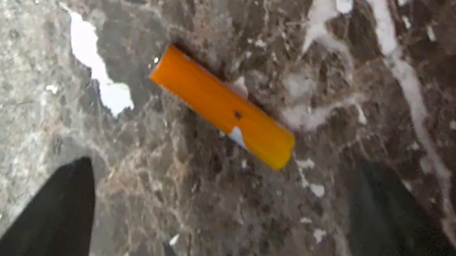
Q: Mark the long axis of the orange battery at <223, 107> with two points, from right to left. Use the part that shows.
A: <290, 157> and <160, 59>
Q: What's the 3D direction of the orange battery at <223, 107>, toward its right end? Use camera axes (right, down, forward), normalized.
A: [0.82, 0.54, 0.19]
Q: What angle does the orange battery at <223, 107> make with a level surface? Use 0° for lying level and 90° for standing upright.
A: 3°.
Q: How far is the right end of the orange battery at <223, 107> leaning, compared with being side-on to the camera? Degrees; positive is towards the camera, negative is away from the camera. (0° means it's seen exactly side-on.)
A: -9
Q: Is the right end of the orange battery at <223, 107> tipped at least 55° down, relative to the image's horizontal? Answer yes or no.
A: No.
